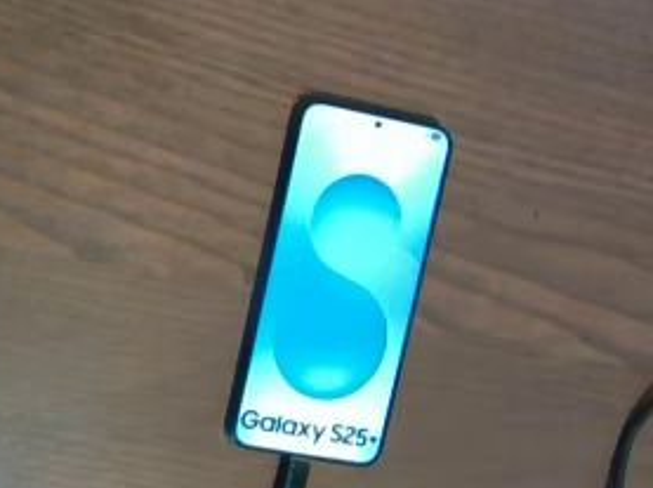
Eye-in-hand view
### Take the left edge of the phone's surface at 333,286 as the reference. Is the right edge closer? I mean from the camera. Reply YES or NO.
NO

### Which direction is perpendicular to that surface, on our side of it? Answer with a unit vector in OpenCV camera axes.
(0.55, 0.02, -0.83)

